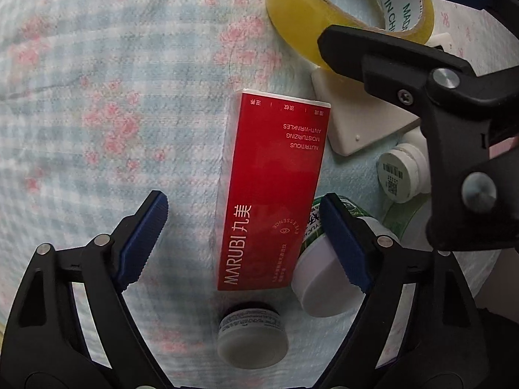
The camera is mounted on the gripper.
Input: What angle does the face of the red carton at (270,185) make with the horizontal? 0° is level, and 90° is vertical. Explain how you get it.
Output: Normal (right, down, forward): [0.21, 0.40, -0.89]
Up: [0.19, 0.39, -0.90]
Result: 2°
